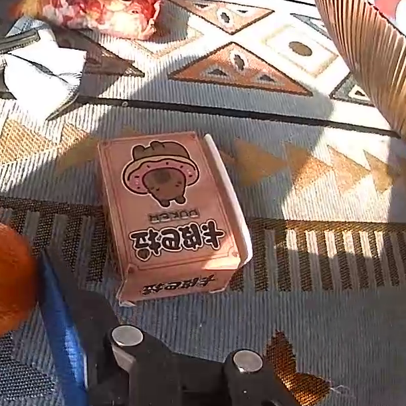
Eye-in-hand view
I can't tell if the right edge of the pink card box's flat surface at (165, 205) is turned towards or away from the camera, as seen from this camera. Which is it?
Away.

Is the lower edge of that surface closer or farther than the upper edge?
Closer.

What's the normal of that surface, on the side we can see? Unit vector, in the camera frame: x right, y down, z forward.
x=0.27, y=-0.54, z=-0.80

